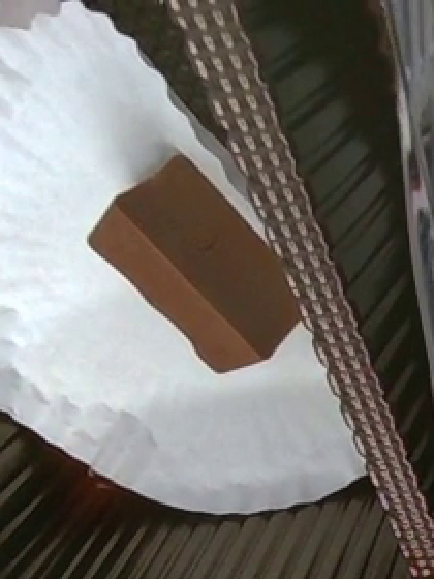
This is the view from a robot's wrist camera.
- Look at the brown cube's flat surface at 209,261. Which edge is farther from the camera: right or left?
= The right edge
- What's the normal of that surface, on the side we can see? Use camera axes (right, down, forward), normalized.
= x=0.45, y=-0.37, z=-0.81
